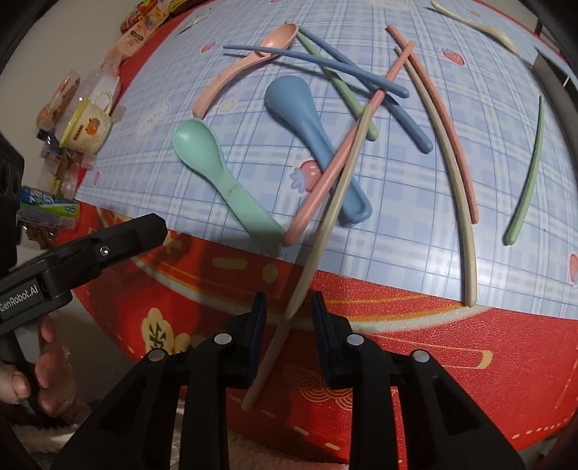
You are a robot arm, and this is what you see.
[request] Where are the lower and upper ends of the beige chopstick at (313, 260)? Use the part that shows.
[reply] (244, 410) and (370, 106)
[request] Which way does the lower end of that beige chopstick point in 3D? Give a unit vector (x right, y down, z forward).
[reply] (-0.37, 0.93, 0.02)
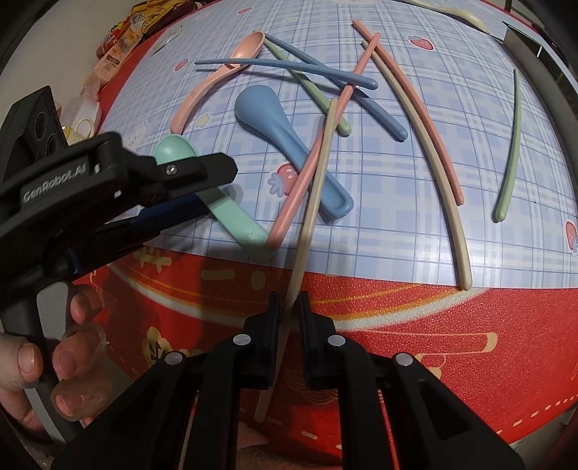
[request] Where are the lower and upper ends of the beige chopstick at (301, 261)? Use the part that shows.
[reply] (260, 422) and (334, 98)
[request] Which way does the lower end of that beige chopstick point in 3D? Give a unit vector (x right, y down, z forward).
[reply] (-0.22, 0.98, -0.03)
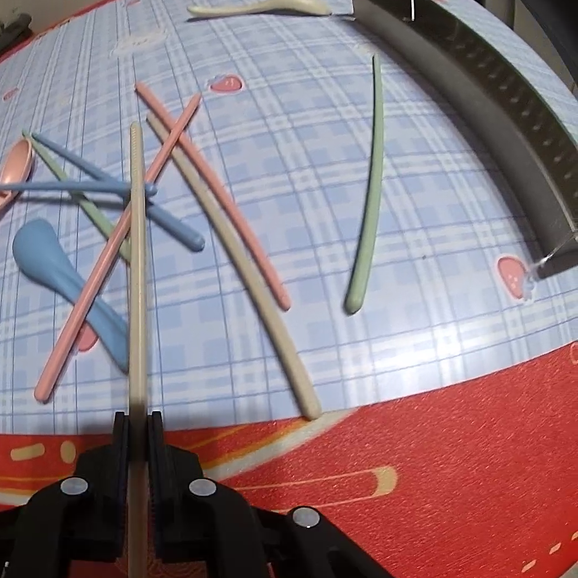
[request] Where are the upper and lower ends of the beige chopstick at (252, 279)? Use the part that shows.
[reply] (173, 148) and (314, 419)
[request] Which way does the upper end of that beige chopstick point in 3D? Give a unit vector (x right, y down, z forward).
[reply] (-0.45, -0.83, 0.33)
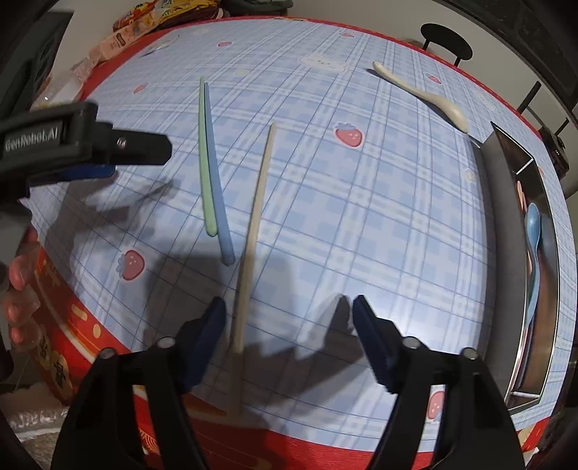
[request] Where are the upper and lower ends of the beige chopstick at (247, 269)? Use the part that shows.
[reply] (273, 122) and (232, 417)
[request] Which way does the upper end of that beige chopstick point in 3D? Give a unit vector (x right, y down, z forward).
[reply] (0.10, -0.94, 0.34)
